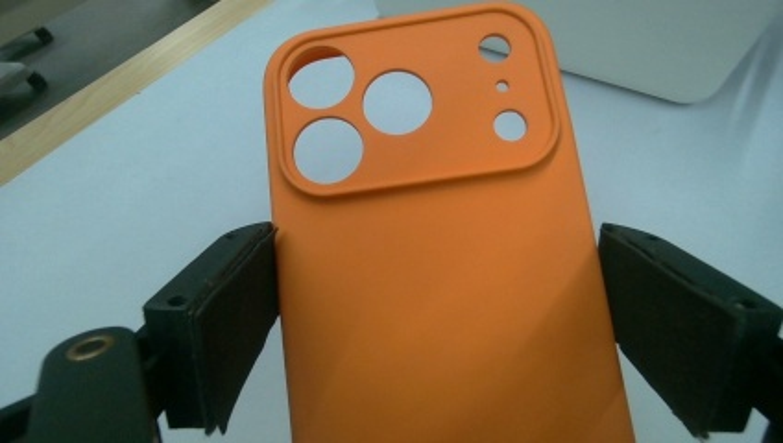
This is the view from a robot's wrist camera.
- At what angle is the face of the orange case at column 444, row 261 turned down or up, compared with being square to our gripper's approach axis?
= 23° up
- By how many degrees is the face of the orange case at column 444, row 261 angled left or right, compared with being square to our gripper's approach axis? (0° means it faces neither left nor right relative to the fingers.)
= 4° left
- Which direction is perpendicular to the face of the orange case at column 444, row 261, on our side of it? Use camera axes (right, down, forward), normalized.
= [-0.06, -0.09, -0.99]
